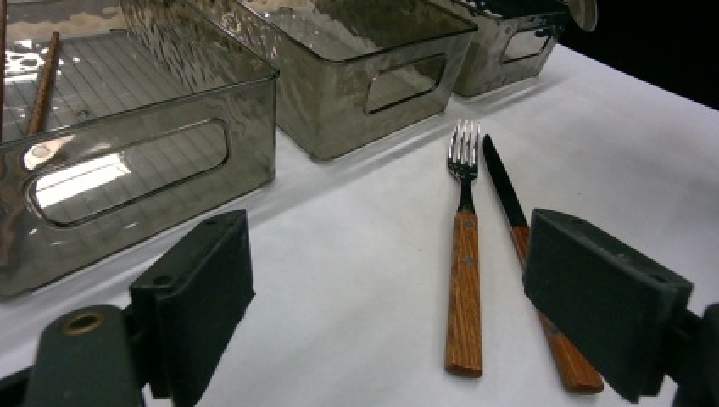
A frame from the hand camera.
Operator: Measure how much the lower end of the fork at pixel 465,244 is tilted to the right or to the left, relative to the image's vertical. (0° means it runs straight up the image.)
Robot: 0 degrees
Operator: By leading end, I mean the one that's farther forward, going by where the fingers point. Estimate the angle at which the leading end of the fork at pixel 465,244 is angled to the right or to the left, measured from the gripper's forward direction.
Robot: 13 degrees right
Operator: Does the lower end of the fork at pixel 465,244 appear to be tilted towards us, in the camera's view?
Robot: yes
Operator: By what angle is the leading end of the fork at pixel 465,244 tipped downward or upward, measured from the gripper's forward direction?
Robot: 24 degrees up
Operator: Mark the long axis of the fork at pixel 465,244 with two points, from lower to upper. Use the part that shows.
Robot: 464,375 and 465,120
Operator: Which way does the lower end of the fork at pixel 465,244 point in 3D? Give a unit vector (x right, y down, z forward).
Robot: [-0.21, 0.64, -0.73]
